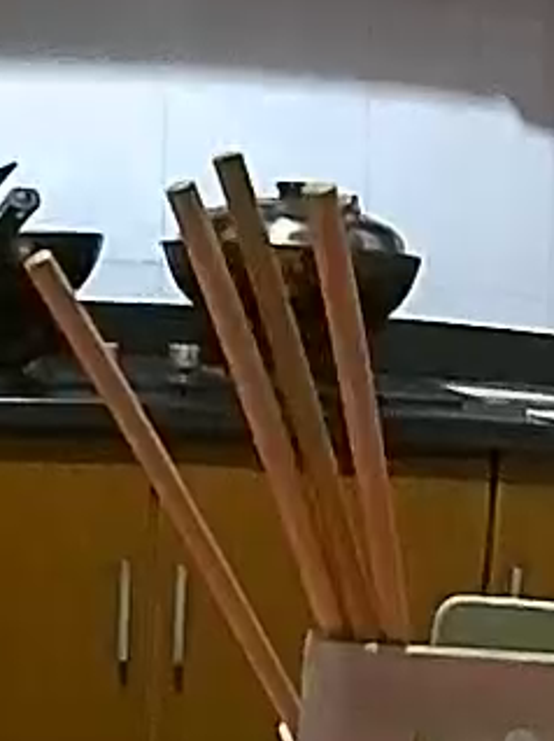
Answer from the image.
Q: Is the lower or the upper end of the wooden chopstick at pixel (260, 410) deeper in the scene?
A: Lower
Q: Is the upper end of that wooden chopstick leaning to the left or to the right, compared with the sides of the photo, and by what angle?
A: 19° left
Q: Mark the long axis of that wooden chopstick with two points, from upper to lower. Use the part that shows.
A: (180, 185) and (334, 639)
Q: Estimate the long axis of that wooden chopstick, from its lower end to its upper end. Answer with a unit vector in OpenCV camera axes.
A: x=-0.29, y=-0.91, z=-0.30
